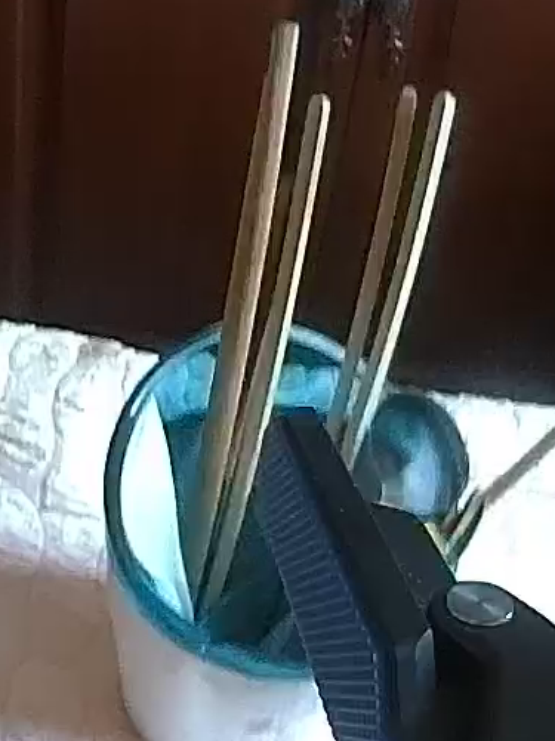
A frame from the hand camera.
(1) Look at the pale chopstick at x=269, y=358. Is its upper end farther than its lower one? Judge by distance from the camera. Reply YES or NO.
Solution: NO
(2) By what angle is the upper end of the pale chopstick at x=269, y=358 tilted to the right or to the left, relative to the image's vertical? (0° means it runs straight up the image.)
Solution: 13 deg right.
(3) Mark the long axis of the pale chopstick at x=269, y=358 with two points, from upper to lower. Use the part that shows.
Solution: x=322, y=93 and x=202, y=618
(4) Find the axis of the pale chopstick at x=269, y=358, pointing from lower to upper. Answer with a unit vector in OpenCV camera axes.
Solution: [0.21, -0.94, -0.25]
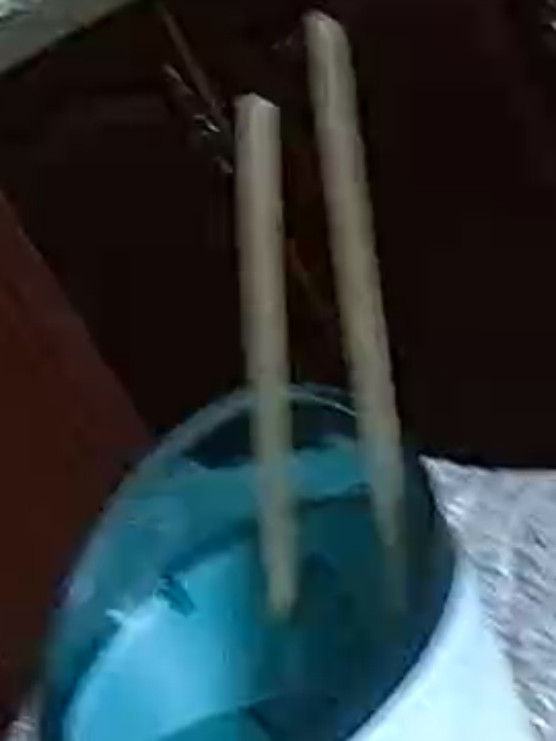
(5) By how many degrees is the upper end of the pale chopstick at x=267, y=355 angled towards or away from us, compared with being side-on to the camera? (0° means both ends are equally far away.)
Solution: 3 deg towards.
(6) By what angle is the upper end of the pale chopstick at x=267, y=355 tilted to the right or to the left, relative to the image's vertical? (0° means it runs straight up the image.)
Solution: 3 deg left.
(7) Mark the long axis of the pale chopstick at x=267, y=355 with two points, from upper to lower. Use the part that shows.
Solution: x=258, y=93 and x=286, y=618
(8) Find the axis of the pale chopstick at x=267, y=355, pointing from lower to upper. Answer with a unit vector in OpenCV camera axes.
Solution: [-0.07, -0.99, -0.07]
